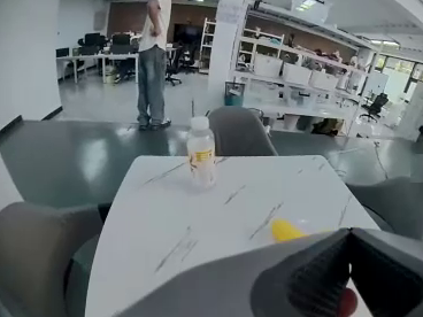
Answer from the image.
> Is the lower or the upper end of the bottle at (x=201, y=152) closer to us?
Upper
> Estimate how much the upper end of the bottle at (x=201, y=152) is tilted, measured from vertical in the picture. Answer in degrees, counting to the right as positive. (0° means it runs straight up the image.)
-5
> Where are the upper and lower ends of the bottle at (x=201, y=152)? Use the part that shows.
(x=200, y=116) and (x=206, y=188)
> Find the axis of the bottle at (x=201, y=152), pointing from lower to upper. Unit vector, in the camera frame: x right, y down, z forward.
x=-0.07, y=-0.90, z=-0.43
